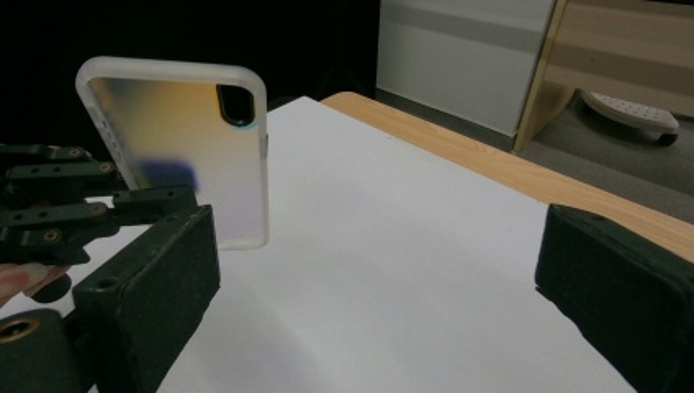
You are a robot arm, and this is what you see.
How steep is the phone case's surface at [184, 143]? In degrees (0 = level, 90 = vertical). 75°
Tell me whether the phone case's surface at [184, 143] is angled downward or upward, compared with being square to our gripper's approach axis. downward
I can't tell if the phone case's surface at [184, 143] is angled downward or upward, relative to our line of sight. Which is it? downward
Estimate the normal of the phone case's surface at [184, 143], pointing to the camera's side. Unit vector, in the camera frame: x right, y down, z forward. (0.16, 0.81, -0.56)
